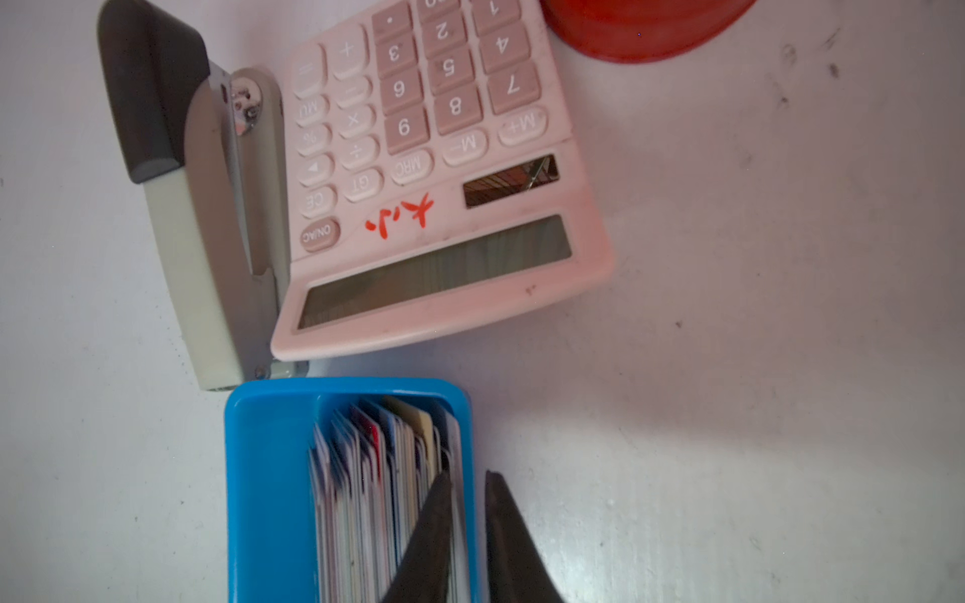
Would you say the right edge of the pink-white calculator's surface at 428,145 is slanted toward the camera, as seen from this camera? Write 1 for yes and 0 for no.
1
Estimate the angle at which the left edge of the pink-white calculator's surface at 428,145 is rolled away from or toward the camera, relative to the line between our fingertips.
away by 17°
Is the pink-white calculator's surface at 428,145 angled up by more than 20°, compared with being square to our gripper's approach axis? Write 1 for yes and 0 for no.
1
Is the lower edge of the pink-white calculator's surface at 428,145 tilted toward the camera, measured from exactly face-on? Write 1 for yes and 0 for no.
1
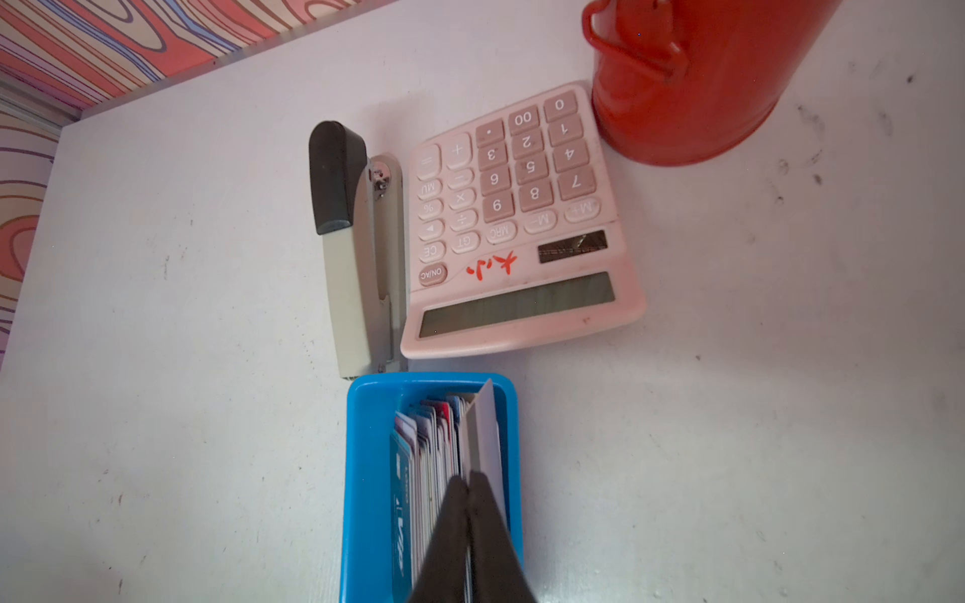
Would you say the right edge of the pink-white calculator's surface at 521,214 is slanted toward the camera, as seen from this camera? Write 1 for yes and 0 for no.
1
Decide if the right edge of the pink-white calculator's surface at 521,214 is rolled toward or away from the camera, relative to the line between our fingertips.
toward
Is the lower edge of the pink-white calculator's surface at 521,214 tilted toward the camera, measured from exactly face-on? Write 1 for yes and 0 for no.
1
